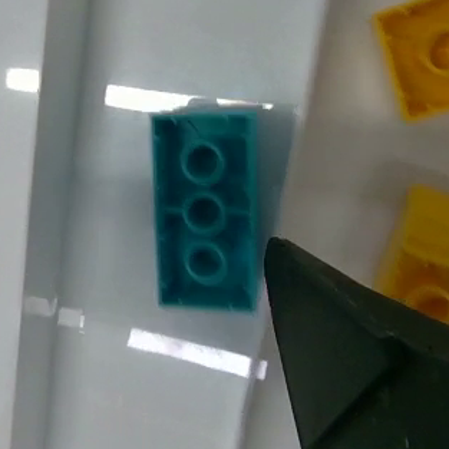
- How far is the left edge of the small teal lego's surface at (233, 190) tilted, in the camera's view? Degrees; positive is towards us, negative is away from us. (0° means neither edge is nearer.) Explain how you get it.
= Normal (right, down, forward): x=-0.12, y=0.25, z=-0.96
Result: -6
